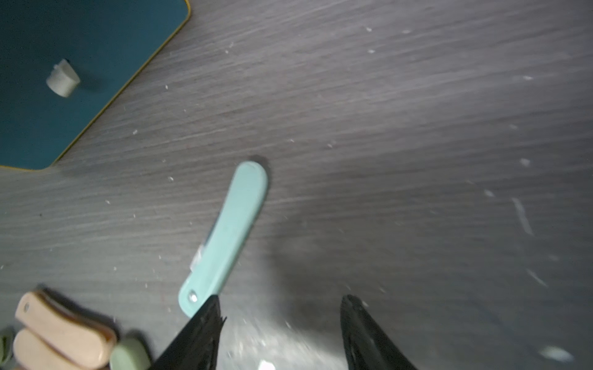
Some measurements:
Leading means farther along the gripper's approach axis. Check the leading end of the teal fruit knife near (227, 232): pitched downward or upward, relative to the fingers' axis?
Upward.

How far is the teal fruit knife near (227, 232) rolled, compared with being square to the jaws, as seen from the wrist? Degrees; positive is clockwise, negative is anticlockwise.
28

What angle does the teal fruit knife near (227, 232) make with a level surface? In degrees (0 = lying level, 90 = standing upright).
1°.

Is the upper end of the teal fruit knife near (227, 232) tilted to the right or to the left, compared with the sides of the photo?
To the right.

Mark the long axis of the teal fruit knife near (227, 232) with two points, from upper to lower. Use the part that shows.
(258, 164) and (189, 317)

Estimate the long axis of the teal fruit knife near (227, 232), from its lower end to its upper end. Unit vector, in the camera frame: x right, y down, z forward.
(0.43, -0.90, 0.03)

